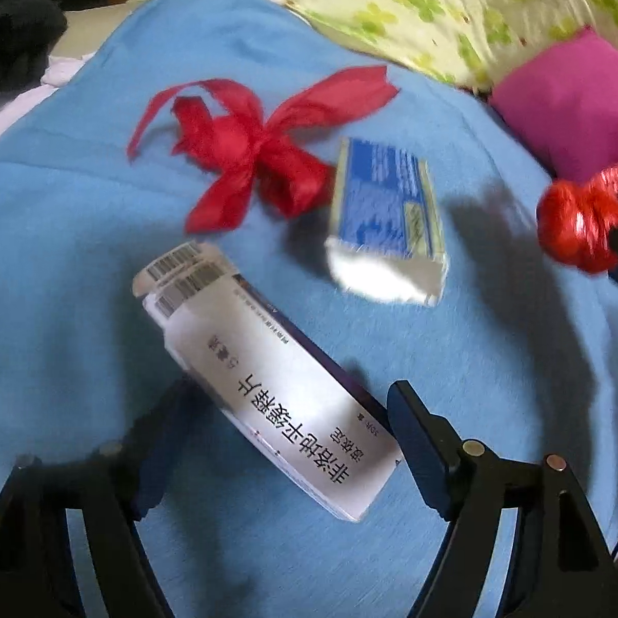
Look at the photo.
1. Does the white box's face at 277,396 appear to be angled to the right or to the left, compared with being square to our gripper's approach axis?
right
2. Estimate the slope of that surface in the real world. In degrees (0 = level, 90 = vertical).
7 degrees
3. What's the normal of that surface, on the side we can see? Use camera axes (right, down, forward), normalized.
x=0.23, y=-0.35, z=-0.91
